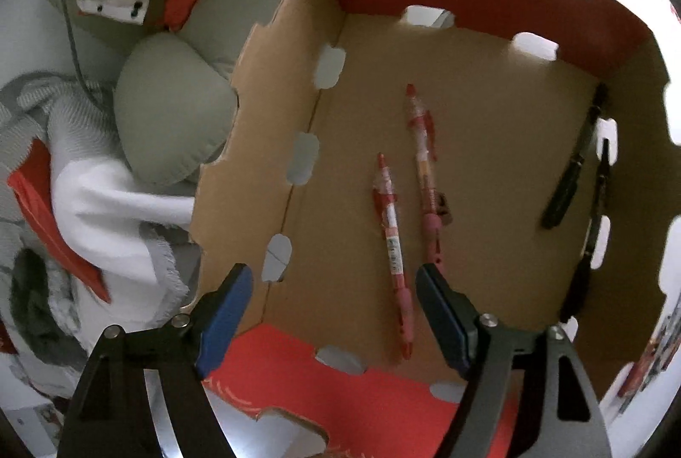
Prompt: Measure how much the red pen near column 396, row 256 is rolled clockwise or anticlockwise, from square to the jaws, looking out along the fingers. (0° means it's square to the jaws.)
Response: 11 degrees anticlockwise

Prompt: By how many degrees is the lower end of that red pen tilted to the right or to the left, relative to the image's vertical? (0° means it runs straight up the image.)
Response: 10 degrees right

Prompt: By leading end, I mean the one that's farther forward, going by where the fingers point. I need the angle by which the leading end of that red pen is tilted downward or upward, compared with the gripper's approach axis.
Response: 67 degrees up

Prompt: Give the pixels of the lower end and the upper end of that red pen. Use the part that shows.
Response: column 410, row 359 and column 376, row 154

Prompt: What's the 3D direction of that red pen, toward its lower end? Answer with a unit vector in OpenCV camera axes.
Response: (0.18, 0.98, 0.00)

